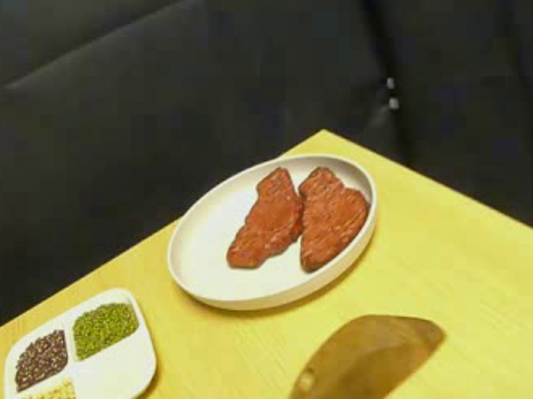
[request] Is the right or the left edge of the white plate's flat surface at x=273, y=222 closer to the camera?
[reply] Right.
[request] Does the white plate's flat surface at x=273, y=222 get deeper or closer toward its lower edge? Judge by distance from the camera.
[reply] Closer.
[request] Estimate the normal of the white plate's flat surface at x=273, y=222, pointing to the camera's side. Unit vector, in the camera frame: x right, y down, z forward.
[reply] x=-0.46, y=-0.69, z=-0.55
